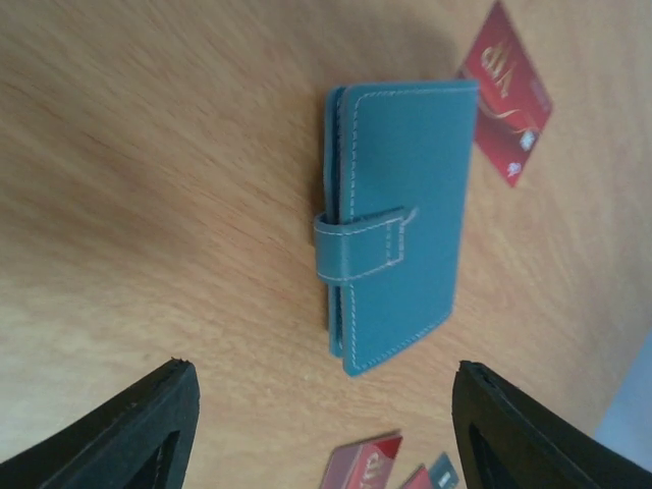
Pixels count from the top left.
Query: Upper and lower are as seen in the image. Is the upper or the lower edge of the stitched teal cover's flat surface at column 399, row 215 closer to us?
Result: the upper edge
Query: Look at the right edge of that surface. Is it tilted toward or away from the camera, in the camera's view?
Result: away from the camera
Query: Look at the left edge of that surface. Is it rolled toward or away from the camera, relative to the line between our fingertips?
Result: toward the camera
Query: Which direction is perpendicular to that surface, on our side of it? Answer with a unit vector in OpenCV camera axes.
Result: x=0.64, y=0.28, z=-0.72
